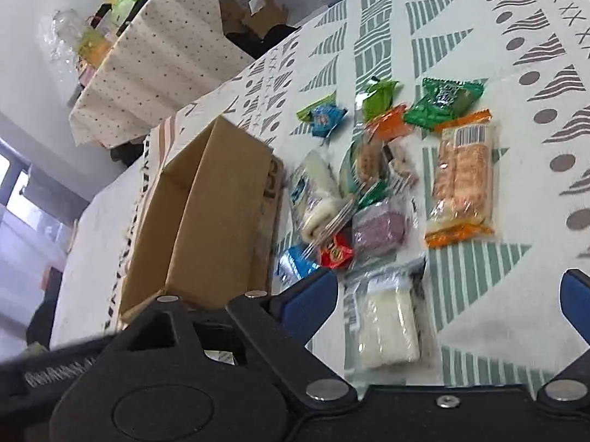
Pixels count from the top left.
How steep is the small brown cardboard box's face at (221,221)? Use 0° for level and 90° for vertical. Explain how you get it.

Normal (right, down, forward): (0.62, -0.37, -0.69)
Up: (-0.73, -0.42, -0.54)
Result: 86 degrees

